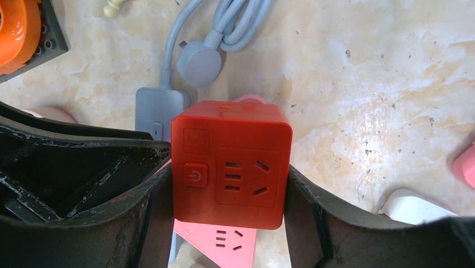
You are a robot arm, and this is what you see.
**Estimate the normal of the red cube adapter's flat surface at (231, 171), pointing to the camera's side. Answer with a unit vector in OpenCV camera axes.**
(-0.06, 0.22, -0.97)

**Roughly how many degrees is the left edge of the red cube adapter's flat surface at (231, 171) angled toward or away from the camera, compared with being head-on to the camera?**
5 degrees away

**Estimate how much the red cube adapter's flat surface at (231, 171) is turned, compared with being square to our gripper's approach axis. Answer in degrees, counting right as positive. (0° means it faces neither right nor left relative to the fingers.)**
-5

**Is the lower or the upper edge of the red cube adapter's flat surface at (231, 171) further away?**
lower

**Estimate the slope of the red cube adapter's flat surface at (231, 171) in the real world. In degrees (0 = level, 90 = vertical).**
11 degrees

